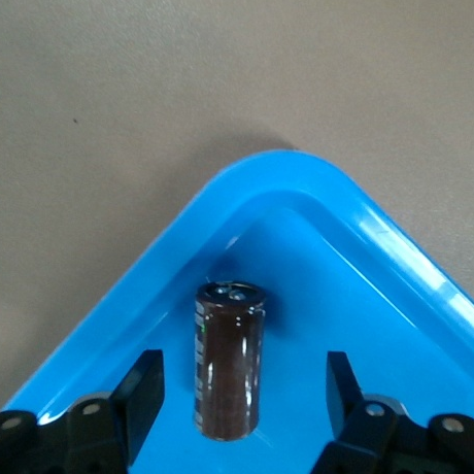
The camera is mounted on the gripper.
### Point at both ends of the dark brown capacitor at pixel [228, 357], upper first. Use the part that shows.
[231, 281] and [225, 441]

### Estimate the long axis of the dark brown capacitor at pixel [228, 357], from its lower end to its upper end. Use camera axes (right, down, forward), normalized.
(0.03, -0.98, -0.17)

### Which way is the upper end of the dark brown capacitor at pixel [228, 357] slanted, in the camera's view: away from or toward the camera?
Toward the camera

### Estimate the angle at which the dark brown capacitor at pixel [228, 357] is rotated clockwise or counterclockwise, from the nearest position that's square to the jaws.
4 degrees clockwise

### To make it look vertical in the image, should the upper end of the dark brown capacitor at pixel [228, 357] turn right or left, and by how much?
Turn it 2 degrees left

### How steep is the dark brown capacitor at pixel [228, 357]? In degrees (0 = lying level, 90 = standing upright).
2 degrees

